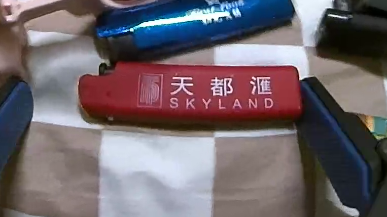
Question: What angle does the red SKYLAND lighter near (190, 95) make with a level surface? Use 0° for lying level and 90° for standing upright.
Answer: 1 deg

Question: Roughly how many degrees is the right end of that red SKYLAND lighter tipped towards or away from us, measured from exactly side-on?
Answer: 4 deg away from us

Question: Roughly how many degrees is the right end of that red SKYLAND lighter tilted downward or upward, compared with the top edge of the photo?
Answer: 1 deg downward

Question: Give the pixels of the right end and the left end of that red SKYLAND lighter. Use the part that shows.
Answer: (302, 93) and (78, 88)

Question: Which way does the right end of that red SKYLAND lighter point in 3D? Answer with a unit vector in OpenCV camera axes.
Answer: x=1.00, y=0.03, z=0.07

